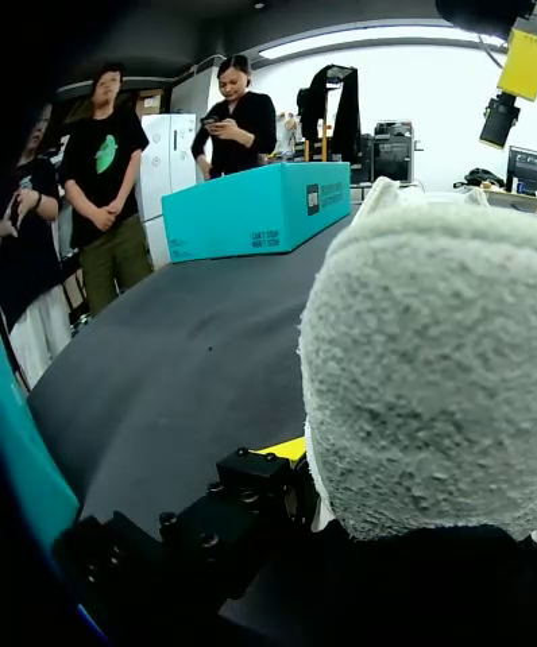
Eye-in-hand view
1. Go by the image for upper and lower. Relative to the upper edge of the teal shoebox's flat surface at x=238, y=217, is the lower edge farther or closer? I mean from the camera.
farther
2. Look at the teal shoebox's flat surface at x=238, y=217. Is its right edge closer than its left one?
yes
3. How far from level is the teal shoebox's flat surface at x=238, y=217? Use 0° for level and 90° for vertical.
90 degrees
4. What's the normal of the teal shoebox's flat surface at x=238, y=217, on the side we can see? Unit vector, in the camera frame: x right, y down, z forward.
(-0.47, 0.52, -0.71)
